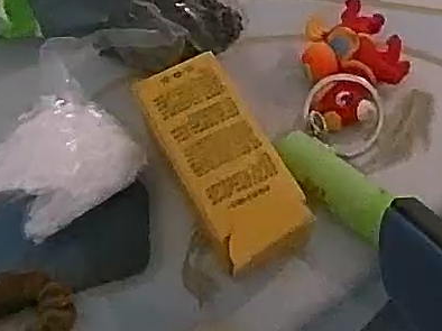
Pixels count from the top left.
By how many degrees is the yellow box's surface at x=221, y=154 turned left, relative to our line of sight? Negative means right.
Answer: 7
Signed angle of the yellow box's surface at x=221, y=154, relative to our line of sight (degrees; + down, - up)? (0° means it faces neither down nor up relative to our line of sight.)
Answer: -31
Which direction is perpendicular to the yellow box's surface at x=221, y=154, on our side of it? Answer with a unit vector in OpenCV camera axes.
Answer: (-0.11, -0.50, -0.86)
